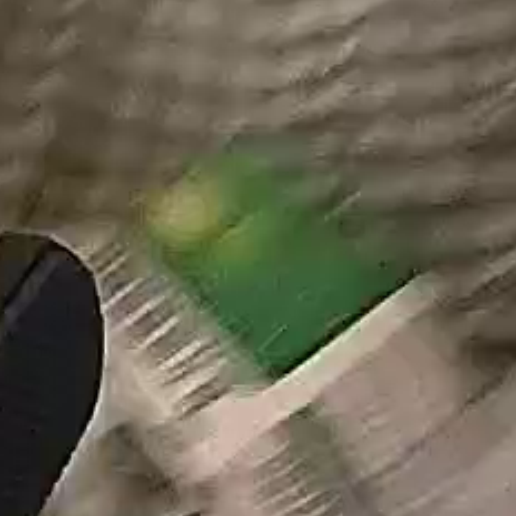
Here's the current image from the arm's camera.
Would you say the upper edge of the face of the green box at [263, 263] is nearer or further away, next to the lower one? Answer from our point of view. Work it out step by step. Normal (right, down, forward): x=-0.29, y=-0.58, z=-0.76
Result: Further away
